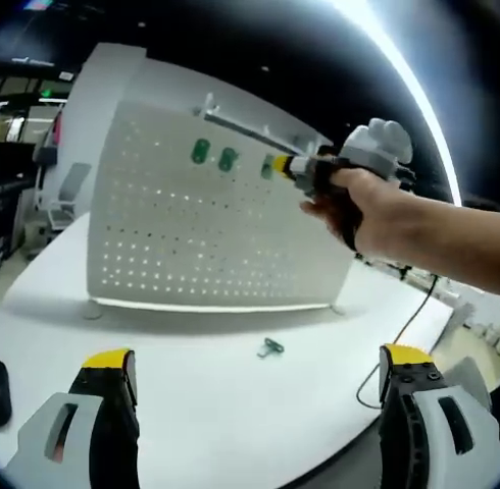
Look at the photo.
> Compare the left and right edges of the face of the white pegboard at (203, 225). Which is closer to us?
Left
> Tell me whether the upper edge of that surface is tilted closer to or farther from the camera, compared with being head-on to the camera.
Closer
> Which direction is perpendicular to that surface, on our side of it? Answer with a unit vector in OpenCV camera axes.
(0.45, 0.32, -0.83)
